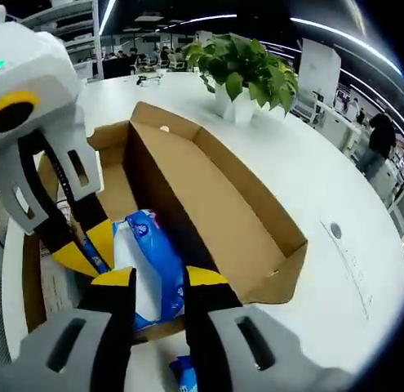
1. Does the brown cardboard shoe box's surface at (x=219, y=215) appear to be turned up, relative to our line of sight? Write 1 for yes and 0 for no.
1
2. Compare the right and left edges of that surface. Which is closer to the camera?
the left edge
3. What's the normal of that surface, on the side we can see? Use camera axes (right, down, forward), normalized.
x=0.57, y=-0.71, z=-0.41
